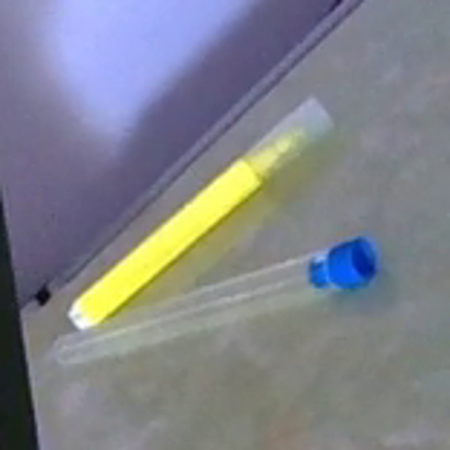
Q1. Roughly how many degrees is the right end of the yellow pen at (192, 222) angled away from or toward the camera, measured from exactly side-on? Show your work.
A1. Ends: right (325, 110); left (72, 323)
Axis, left to right (right, down, forward): [0.78, -0.63, 0.06]
Result: away by 2 degrees

